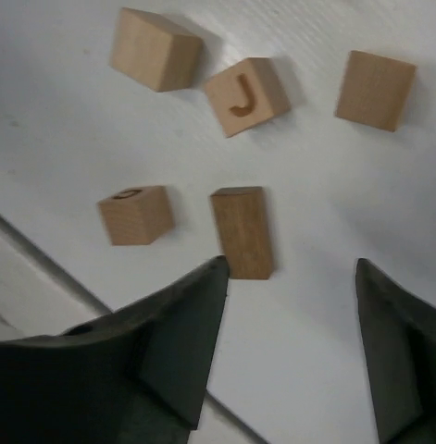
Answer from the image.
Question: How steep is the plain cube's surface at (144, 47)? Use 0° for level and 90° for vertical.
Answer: 2 degrees

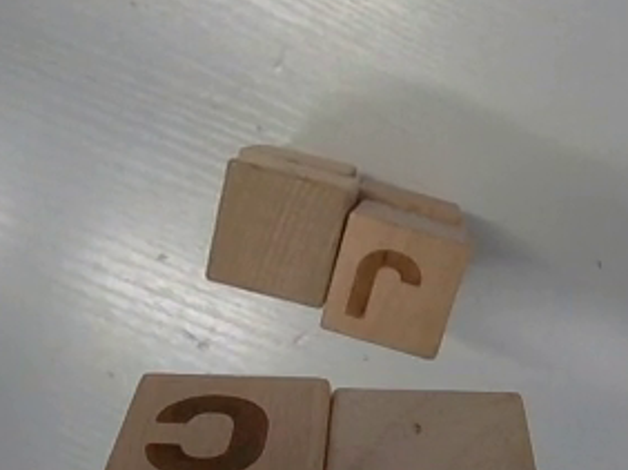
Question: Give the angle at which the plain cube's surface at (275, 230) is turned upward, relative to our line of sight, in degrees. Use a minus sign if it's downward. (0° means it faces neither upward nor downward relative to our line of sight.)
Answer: -7

